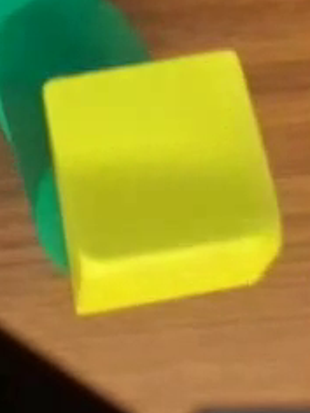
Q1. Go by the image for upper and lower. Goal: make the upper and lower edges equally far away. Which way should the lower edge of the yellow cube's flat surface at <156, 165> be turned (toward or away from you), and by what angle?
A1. turn it 21 degrees away from me

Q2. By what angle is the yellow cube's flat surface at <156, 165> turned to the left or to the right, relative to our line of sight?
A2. 2 degrees left

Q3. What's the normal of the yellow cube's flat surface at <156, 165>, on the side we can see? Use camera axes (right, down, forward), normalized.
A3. (-0.04, -0.33, -0.94)

